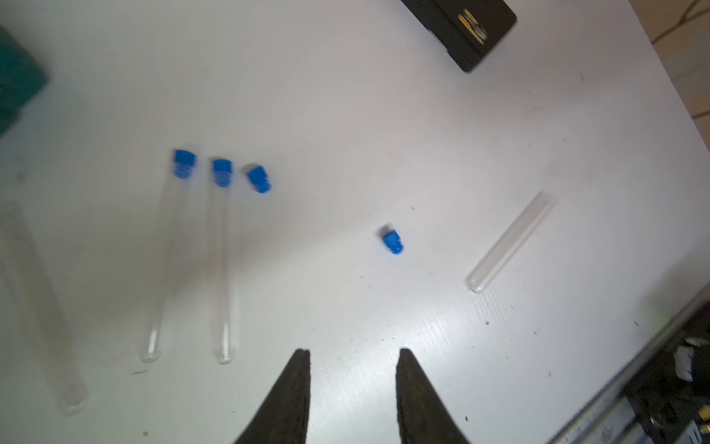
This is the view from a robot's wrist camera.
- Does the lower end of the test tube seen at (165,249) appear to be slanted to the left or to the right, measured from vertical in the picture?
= left
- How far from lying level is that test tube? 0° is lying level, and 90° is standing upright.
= 0 deg
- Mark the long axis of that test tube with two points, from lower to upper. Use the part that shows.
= (150,362) and (180,148)
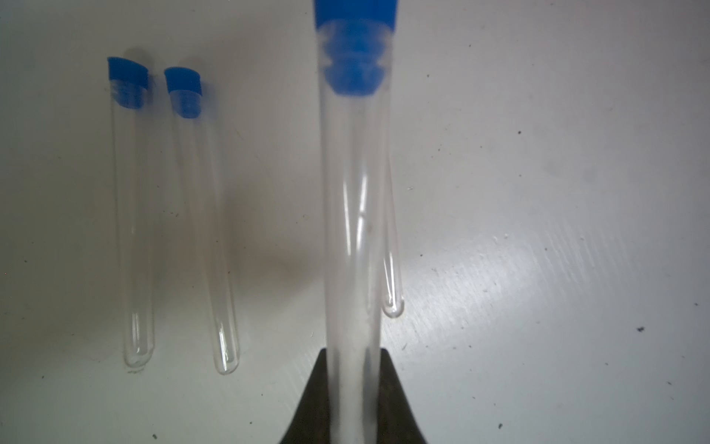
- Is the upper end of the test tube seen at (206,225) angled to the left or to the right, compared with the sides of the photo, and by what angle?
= 9 deg left
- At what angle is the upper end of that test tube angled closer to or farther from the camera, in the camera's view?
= 3 deg closer
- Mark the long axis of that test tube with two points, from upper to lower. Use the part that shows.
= (180,67) and (230,372)
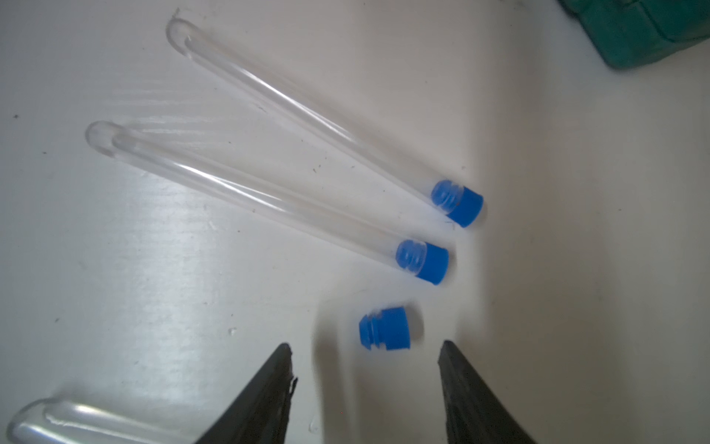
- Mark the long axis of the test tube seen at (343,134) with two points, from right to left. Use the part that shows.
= (477,215) and (167,26)
